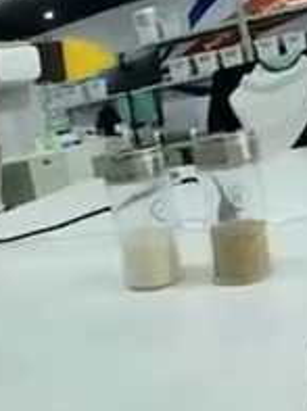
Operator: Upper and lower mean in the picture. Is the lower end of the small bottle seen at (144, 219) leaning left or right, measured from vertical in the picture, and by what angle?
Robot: 10° right
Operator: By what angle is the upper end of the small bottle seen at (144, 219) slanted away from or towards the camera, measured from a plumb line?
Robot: 0°
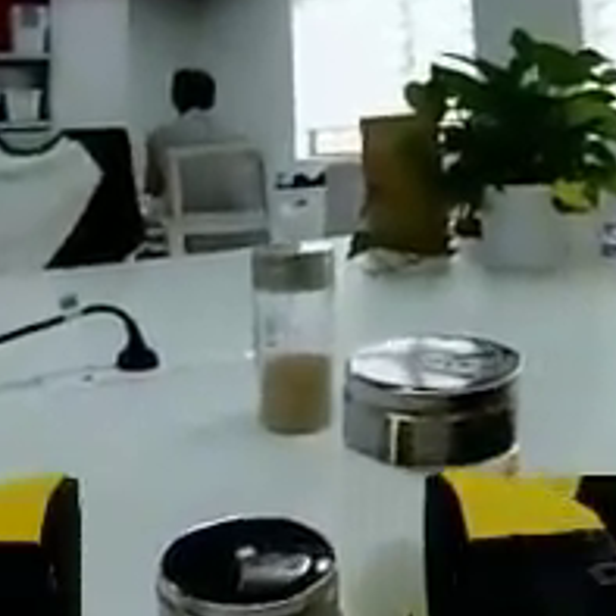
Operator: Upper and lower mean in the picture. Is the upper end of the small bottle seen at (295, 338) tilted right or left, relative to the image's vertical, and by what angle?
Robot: 2° left
